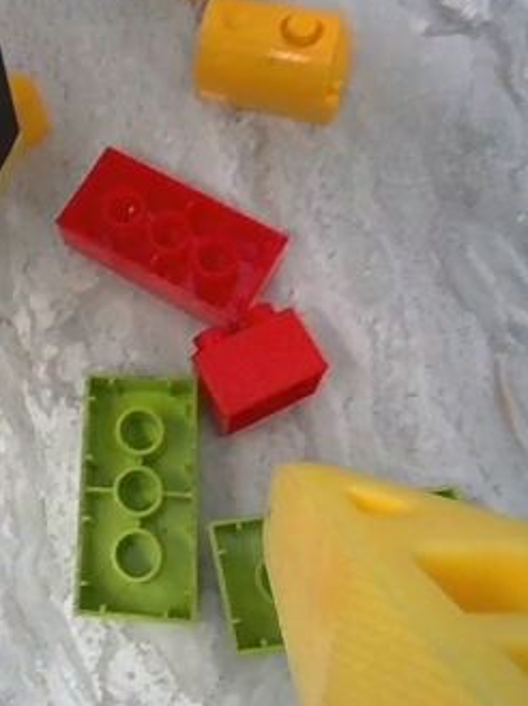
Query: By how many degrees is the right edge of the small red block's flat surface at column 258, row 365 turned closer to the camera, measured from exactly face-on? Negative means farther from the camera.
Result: -3
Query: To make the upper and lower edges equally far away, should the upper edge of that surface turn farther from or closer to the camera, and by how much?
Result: turn it closer to the camera by 13°
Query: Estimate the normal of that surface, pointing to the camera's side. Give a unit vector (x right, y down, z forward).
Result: [0.06, -0.24, -0.97]
